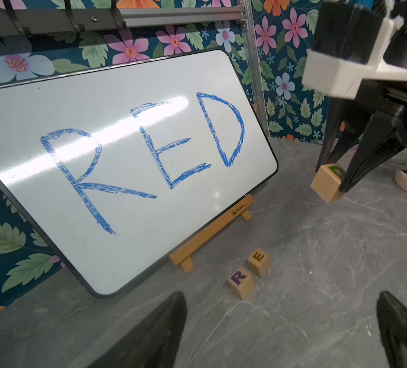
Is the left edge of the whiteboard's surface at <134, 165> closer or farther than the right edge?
closer

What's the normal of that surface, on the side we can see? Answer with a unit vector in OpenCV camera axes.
(0.38, -0.07, -0.92)

